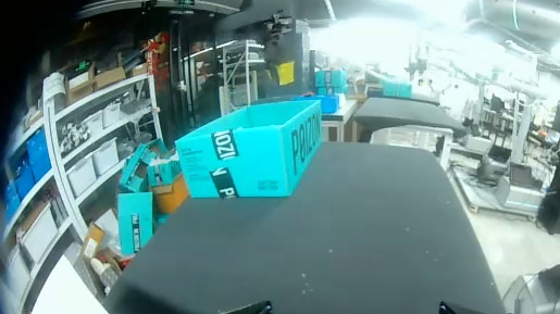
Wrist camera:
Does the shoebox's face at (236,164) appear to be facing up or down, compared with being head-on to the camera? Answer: Down.
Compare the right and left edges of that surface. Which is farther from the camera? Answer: The left edge.
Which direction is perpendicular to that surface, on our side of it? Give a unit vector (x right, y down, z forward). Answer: (-0.30, 0.37, -0.88)
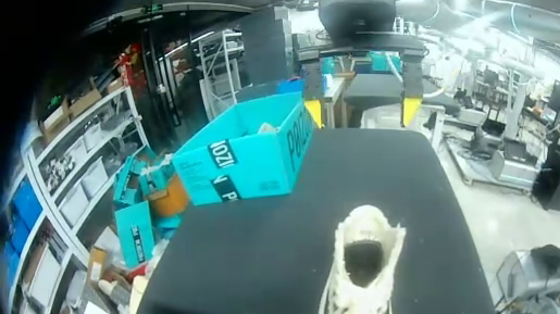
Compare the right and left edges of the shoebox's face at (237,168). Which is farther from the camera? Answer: The left edge.
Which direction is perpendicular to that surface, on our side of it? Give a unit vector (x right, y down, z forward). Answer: (-0.21, 0.48, -0.85)
